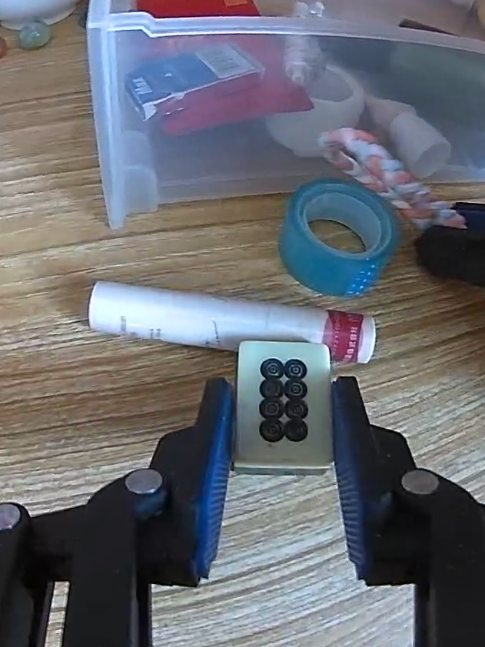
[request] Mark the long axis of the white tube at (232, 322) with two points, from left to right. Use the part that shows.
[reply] (88, 308) and (376, 333)
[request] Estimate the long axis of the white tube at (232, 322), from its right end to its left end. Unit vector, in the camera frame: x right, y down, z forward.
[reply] x=-1.00, y=-0.08, z=-0.05
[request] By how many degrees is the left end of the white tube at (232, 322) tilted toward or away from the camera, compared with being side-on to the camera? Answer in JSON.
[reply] {"direction": "toward", "degrees": 1}
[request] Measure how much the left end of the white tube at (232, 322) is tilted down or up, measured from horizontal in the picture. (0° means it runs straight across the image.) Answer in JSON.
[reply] {"direction": "up", "degrees": 5}
